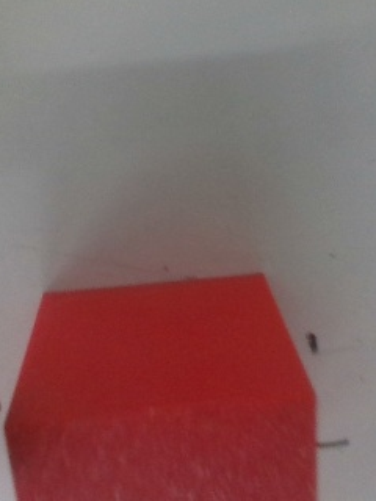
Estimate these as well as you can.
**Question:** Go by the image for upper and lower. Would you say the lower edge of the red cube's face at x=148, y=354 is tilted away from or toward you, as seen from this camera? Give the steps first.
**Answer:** Normal (right, down, forward): [-0.06, -0.92, -0.38]
Result: toward me

